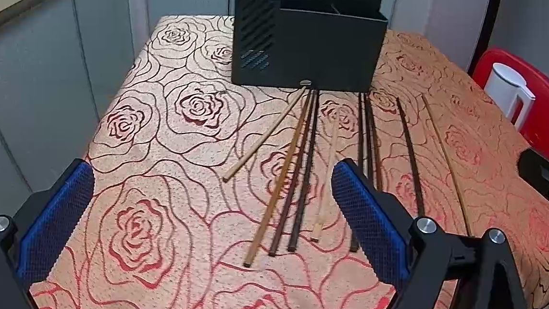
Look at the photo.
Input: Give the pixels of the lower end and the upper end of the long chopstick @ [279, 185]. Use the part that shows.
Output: [245, 266] and [307, 101]
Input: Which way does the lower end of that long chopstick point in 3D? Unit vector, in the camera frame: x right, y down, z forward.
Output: [-0.27, 0.67, -0.69]
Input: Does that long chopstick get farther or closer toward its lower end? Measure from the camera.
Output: closer
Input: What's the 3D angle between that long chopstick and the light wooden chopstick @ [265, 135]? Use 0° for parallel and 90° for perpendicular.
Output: 12 degrees
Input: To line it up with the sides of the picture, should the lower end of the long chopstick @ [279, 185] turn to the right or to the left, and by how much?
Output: turn it to the right by 21 degrees
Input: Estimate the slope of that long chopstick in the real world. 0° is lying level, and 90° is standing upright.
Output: 1 degree
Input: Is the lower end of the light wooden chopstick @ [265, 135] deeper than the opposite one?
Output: no
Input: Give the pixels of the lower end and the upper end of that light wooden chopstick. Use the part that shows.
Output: [223, 182] and [305, 87]
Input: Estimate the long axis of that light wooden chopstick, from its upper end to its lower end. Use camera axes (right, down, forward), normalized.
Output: [-0.45, 0.59, -0.67]
